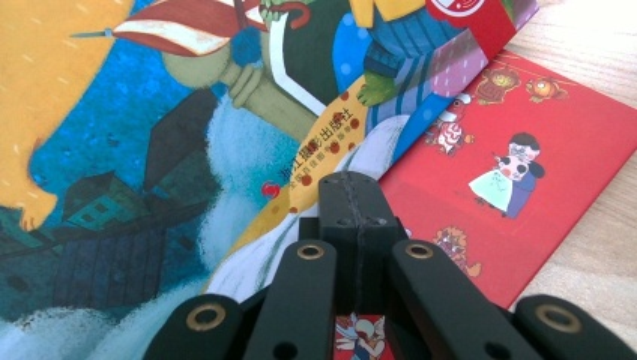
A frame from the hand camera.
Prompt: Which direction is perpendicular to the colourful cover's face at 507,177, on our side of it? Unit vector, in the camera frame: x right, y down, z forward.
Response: (-0.19, -0.37, -0.91)

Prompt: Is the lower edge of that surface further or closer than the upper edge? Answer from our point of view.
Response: closer

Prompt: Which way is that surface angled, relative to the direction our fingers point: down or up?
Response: up

